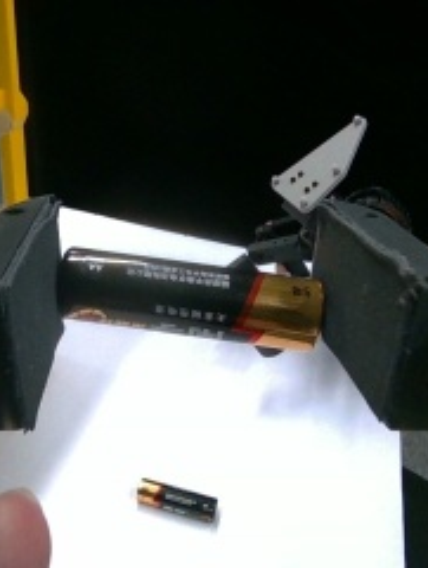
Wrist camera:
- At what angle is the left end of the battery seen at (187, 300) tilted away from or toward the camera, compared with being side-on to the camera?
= 1 degree toward
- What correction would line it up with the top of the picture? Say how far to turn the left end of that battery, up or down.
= turn it 9 degrees down
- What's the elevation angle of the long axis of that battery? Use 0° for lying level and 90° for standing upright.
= 1 degree
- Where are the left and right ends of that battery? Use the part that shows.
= (58, 281) and (321, 320)
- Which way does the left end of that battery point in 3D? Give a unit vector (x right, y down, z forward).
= [-0.99, -0.15, -0.05]
